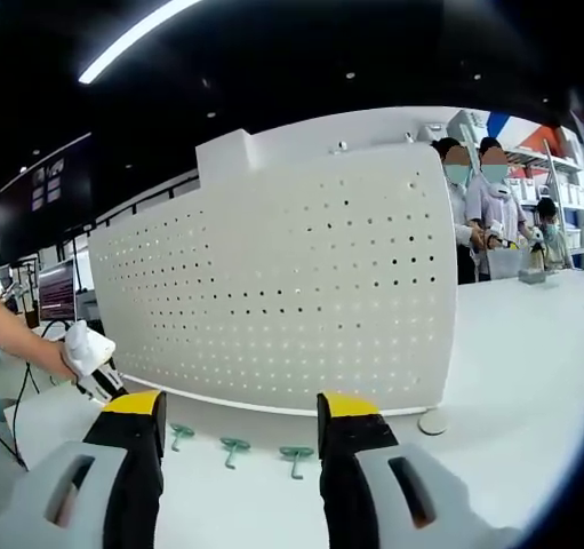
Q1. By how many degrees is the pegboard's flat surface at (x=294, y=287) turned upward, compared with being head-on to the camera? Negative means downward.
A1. -12

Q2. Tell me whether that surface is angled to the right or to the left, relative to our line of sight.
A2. Left

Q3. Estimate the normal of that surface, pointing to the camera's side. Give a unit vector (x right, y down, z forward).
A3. x=-0.24, y=0.15, z=-0.96

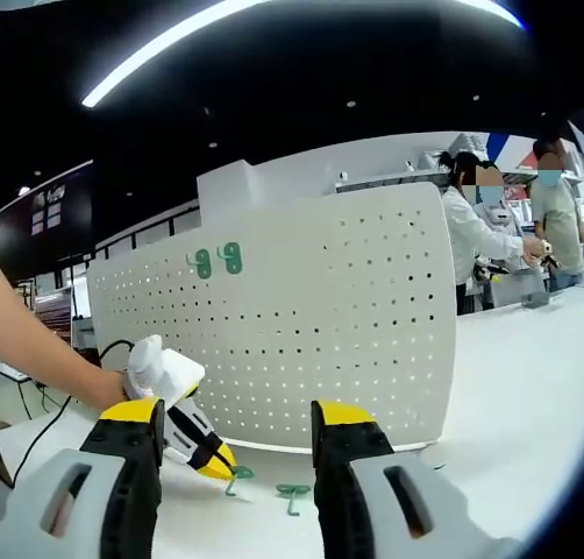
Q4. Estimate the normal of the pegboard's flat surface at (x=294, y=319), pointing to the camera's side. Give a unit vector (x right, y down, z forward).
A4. x=-0.24, y=0.05, z=-0.97

